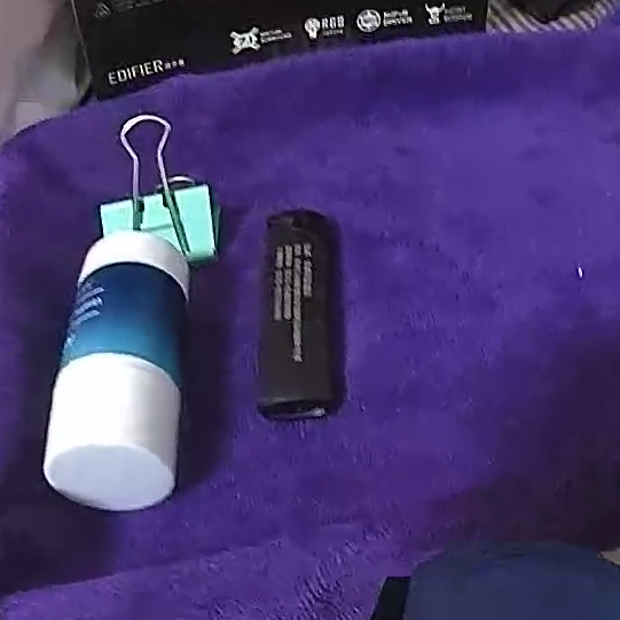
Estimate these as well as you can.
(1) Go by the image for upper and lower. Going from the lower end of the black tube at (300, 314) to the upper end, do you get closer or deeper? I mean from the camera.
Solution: deeper
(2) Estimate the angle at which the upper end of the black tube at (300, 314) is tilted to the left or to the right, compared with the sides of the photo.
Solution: left by 1 deg
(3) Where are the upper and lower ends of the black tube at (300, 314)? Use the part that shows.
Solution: (300, 210) and (303, 419)
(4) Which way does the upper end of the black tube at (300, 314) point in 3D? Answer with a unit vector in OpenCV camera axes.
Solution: x=-0.03, y=-0.74, z=0.67
